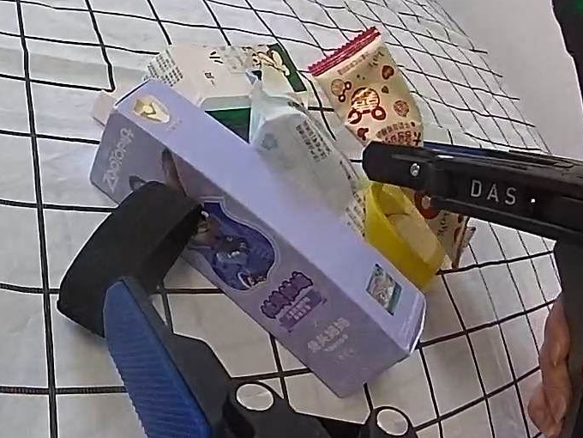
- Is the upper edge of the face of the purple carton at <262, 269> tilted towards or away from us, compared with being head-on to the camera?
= Towards us.
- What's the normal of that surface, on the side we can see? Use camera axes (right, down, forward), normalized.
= [-0.33, 0.53, -0.78]
